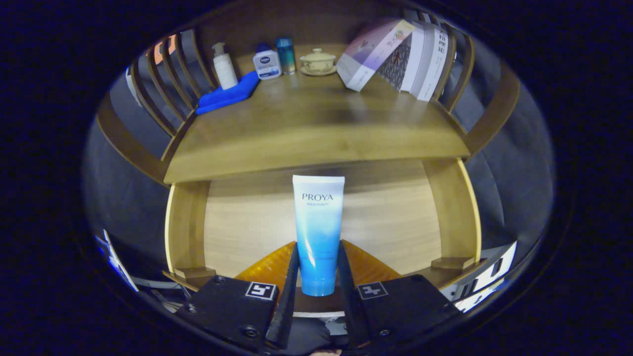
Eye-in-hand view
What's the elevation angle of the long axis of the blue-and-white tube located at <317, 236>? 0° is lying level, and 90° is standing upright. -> 21°
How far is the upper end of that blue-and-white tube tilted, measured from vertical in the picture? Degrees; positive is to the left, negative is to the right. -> 0
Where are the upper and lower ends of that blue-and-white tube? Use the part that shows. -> <318, 175> and <318, 296>
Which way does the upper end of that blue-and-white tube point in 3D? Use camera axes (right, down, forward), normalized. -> x=0.01, y=-1.00, z=0.08
